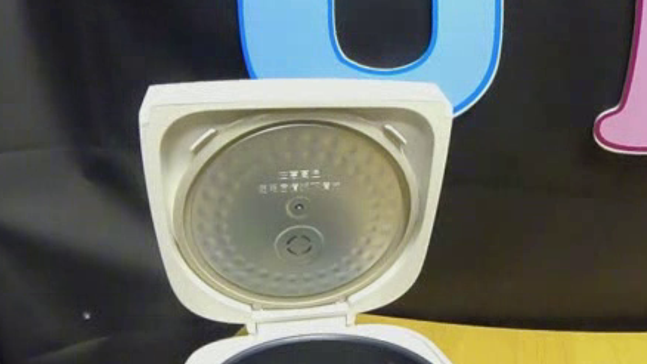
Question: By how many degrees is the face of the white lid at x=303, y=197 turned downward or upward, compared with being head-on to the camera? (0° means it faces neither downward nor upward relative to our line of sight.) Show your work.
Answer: Normal (right, down, forward): x=0.21, y=0.44, z=-0.87
Result: down by 29°

